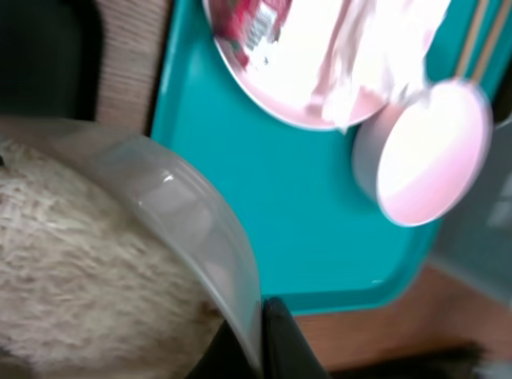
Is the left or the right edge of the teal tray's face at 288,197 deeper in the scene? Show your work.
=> Normal (right, down, forward): [0.41, 0.35, -0.84]
Result: right
